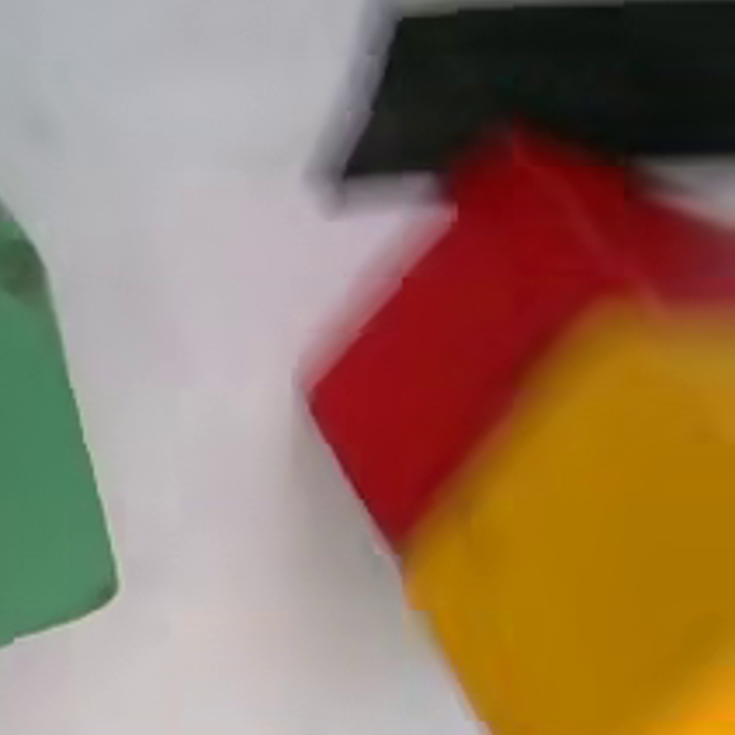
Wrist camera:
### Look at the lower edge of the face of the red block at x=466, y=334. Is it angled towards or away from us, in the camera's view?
Towards us

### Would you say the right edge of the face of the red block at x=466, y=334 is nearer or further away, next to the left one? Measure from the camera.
Nearer

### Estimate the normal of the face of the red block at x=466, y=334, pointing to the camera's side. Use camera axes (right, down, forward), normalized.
x=-0.80, y=-0.31, z=-0.52

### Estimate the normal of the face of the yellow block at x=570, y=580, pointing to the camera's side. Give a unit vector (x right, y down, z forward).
x=-0.81, y=-0.15, z=-0.56

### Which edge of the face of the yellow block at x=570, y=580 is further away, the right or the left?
The left edge

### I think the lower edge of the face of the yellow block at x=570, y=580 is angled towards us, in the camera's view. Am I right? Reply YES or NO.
YES

